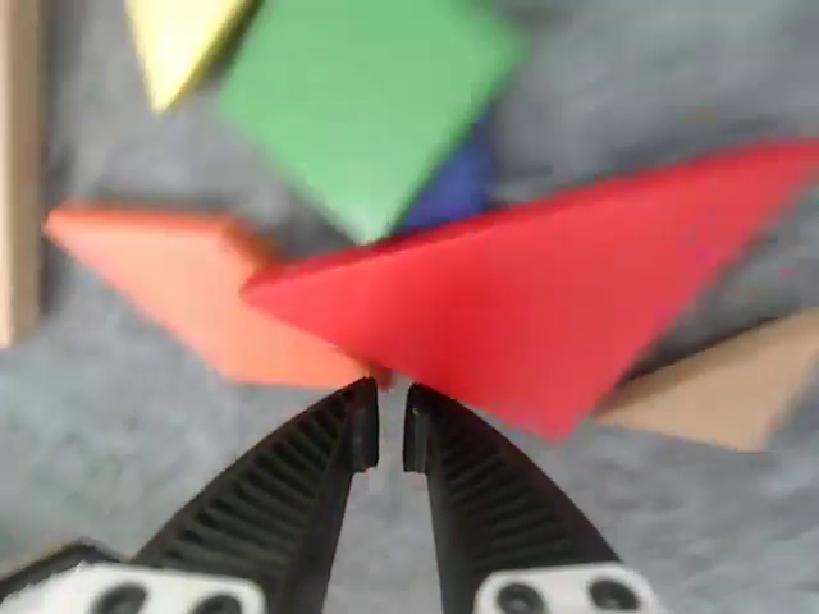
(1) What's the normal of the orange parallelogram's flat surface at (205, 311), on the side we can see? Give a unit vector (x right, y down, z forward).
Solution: (-0.13, 0.53, -0.83)
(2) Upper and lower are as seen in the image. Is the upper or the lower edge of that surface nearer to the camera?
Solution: Upper
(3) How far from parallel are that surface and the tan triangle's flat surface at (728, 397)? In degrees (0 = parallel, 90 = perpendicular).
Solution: 3 deg
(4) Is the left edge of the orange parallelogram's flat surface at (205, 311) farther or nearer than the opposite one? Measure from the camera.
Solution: Farther
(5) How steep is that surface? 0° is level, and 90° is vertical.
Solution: 1 deg
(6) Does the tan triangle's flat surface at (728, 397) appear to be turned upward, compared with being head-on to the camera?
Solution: No
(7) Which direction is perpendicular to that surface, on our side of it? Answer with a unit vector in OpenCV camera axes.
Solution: (-0.13, 0.50, -0.86)
